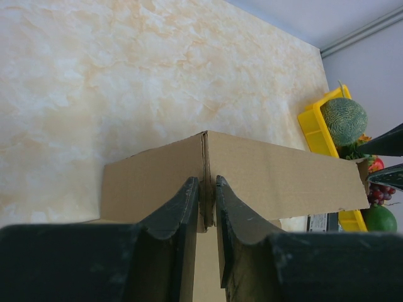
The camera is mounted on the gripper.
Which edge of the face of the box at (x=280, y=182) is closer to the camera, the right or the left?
The left edge
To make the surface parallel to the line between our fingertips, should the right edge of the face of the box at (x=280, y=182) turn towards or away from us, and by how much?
Turn it towards us by 40 degrees
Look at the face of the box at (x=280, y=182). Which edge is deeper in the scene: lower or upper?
The upper edge
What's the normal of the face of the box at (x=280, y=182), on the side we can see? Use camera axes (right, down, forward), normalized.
(0.62, -0.27, -0.74)
